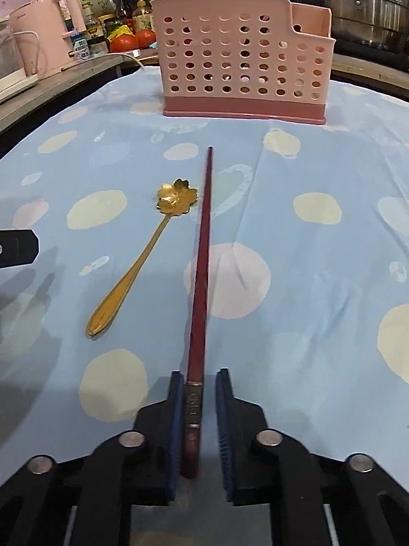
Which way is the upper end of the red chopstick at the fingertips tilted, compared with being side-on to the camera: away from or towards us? away from us
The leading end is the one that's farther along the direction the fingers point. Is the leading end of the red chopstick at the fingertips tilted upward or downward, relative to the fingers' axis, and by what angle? 40 deg upward
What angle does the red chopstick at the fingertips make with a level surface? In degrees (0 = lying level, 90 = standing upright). 2 deg
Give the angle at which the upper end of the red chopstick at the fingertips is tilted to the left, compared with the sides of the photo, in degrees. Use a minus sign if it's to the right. -4
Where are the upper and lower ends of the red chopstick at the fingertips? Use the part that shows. [210, 146] and [188, 478]
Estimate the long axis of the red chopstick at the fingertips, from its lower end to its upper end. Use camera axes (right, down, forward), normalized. (0.04, -0.75, 0.66)
